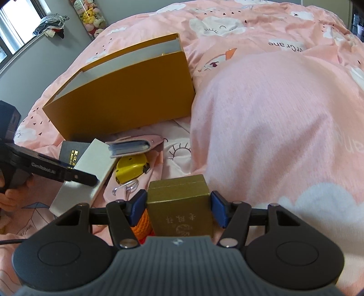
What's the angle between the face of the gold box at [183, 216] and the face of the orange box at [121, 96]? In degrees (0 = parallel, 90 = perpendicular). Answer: 31 degrees
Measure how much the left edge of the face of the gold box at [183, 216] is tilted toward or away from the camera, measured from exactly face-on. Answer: 4 degrees toward
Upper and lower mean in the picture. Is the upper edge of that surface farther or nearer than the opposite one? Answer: nearer
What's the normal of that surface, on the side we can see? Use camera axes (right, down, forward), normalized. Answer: (0.04, 0.30, -0.95)
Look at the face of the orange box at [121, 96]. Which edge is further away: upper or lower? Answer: lower
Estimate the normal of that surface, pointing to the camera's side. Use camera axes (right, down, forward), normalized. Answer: (0.07, 0.75, -0.66)
